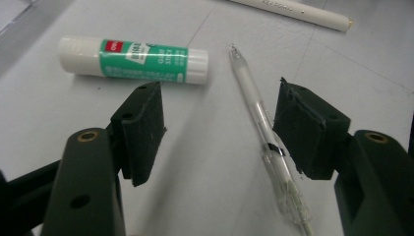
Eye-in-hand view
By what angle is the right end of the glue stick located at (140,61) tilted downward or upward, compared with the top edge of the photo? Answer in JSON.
{"direction": "down", "degrees": 6}
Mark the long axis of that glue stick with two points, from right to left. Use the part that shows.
(208,68) and (58,53)
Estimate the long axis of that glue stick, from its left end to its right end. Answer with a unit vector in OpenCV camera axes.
x=0.99, y=0.08, z=0.11
